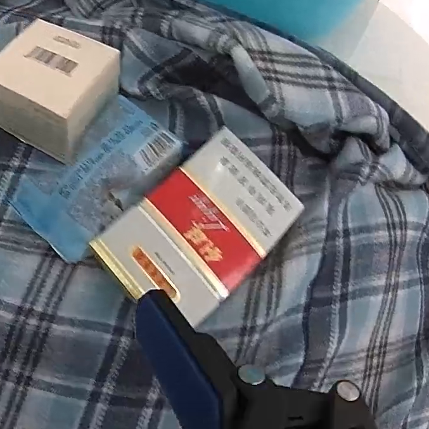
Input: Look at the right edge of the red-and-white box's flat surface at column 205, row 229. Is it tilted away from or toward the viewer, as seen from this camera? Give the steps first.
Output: Normal (right, down, forward): [0.27, -0.36, -0.90]
Result: away
